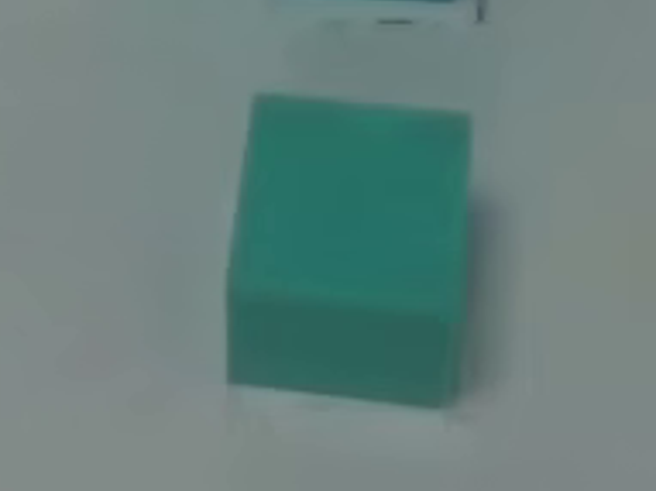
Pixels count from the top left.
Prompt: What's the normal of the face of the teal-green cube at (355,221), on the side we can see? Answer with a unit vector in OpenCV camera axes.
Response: x=0.06, y=-0.42, z=-0.90

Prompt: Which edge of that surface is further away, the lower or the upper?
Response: upper

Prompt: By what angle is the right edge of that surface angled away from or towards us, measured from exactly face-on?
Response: away by 5 degrees

